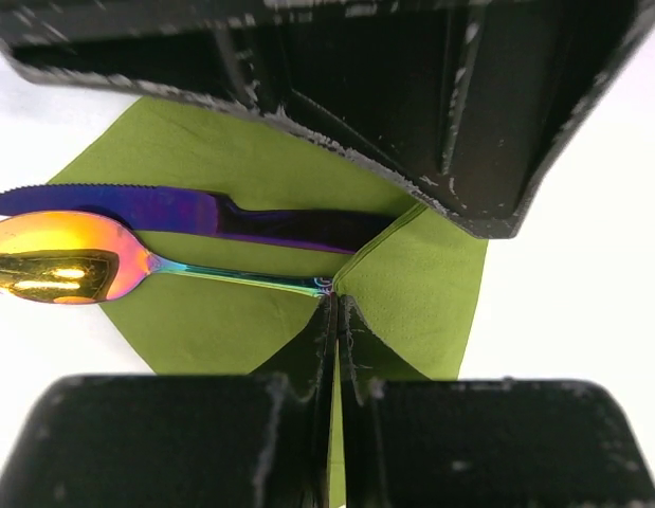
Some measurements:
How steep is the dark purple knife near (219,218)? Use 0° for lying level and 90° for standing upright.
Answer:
0 degrees
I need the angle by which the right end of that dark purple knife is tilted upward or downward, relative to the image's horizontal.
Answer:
8 degrees down
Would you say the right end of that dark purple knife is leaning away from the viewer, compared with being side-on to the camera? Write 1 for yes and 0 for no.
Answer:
0
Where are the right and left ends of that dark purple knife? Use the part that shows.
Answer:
(390,241) and (0,188)
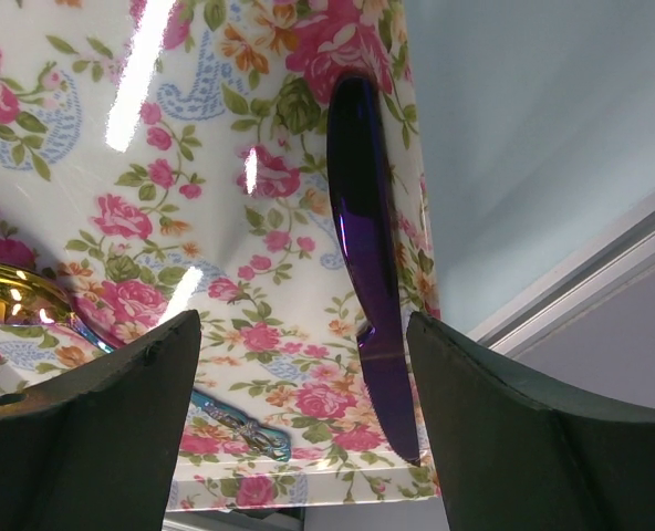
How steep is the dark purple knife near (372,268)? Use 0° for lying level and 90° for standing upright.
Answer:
1 degree
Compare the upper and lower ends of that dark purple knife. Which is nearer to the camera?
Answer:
Upper
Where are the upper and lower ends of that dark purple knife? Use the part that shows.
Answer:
(342,73) and (400,466)
